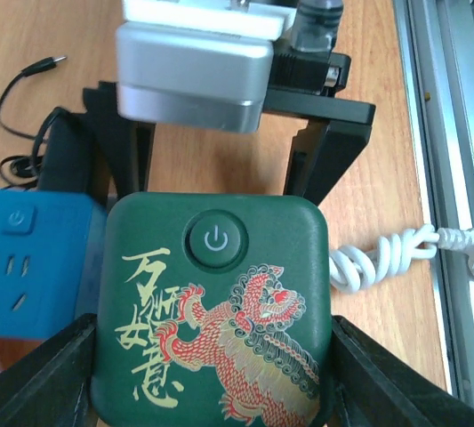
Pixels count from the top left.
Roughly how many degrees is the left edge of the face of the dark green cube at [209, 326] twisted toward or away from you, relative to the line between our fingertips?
away by 1°

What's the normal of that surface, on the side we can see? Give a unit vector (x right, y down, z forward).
(0.05, -0.21, -0.98)

